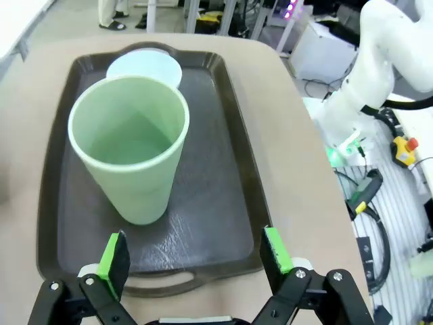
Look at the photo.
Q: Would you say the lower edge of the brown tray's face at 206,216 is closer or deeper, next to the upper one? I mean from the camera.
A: closer
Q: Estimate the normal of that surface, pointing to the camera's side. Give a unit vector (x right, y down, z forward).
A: (0.20, -0.50, -0.84)
